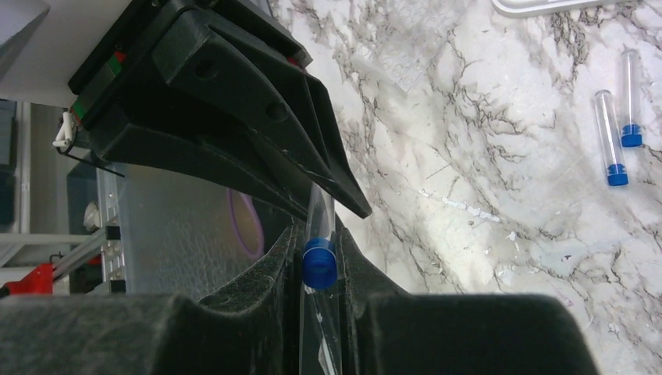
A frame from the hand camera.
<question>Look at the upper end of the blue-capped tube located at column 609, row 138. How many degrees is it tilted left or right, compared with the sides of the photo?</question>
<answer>10° left.</answer>
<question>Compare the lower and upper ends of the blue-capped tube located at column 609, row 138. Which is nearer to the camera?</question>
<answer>The lower end.</answer>
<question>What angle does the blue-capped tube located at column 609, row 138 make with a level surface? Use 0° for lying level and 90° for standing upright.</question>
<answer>2°.</answer>
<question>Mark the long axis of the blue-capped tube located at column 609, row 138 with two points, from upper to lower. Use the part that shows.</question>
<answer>column 601, row 90 and column 618, row 185</answer>
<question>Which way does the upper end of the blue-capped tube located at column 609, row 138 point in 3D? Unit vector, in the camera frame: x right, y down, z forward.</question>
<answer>x=0.00, y=-0.98, z=0.20</answer>
